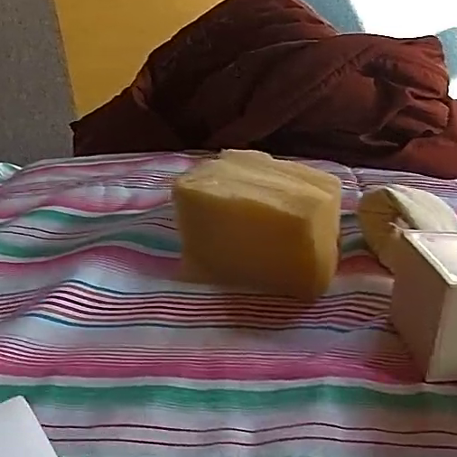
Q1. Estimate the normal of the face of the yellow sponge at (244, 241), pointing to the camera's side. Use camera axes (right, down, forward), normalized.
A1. (-0.21, 0.46, -0.86)

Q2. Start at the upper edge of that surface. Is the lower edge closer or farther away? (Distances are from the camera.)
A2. Farther away

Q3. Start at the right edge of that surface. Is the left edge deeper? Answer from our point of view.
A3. Yep

